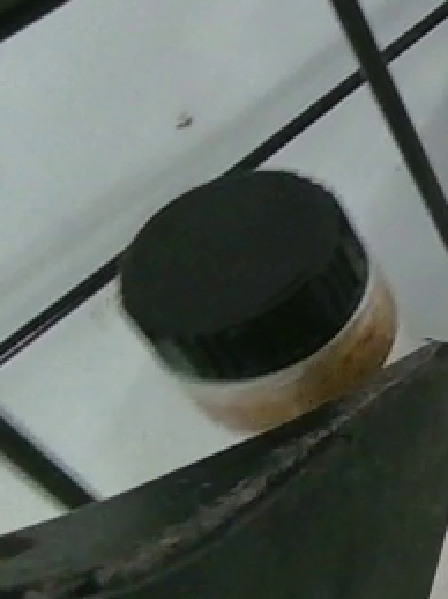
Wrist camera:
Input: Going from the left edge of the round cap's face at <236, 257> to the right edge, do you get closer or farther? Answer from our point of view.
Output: Closer.
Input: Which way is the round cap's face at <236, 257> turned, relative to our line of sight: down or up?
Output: Up.
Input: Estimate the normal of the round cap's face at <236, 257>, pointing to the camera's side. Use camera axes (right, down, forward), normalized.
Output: (-0.41, -0.59, -0.69)
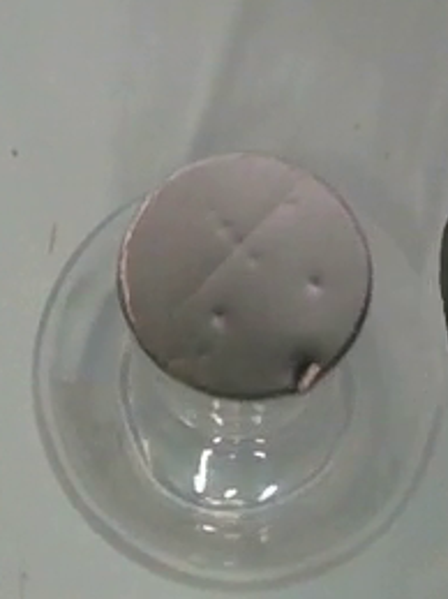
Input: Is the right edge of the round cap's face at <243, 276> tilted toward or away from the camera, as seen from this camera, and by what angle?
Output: Away by 1 degree.
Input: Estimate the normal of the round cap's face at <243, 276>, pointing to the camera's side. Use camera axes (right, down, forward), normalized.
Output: (0.00, -0.24, -0.97)
